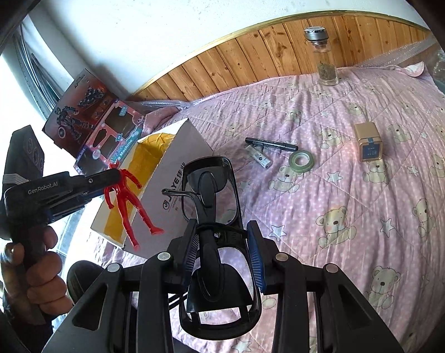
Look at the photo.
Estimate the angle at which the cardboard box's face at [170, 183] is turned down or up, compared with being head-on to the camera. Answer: Up by 6°
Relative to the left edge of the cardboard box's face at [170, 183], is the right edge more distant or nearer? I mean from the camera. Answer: More distant
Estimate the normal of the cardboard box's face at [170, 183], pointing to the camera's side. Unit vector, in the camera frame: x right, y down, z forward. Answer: (0.85, -0.10, -0.52)
